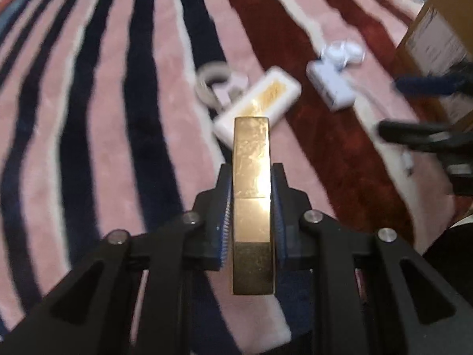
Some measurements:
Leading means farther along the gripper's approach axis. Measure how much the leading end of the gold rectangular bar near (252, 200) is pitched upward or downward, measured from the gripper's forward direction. Upward by 43°.
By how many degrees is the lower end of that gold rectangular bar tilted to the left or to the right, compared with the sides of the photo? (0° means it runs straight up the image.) To the right by 1°.
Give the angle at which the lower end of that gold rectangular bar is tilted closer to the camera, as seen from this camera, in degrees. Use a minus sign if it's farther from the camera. 12
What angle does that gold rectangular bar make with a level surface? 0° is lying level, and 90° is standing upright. 5°.
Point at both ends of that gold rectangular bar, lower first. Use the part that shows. (254, 296) and (250, 102)
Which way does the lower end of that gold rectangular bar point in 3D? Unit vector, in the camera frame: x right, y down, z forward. (-0.01, 0.96, -0.26)
